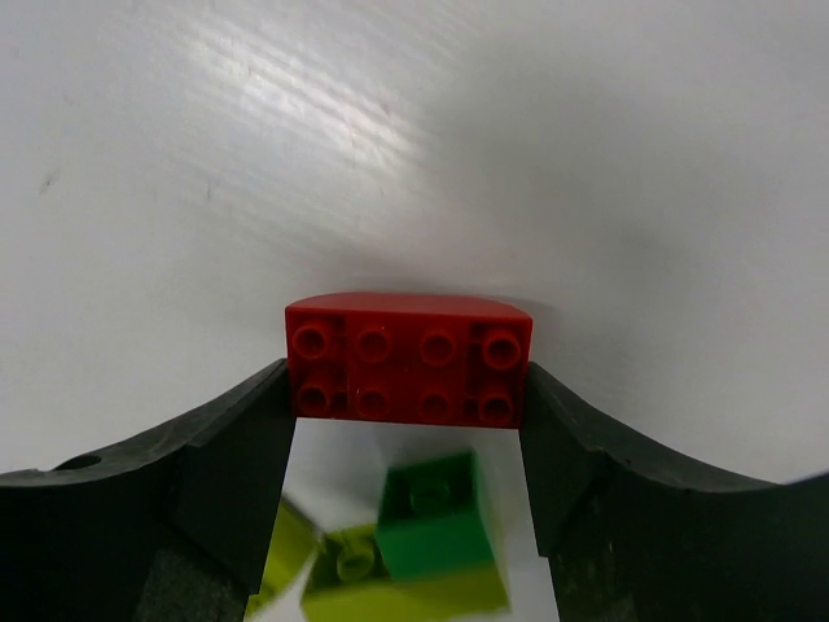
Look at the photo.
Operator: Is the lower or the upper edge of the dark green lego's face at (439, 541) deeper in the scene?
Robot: lower
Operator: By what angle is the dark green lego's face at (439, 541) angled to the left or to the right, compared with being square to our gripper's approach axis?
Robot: left by 3°
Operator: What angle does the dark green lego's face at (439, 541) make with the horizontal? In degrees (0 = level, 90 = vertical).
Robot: 1°
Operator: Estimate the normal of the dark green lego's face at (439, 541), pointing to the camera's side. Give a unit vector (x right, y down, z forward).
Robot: (-0.08, 0.28, -0.96)
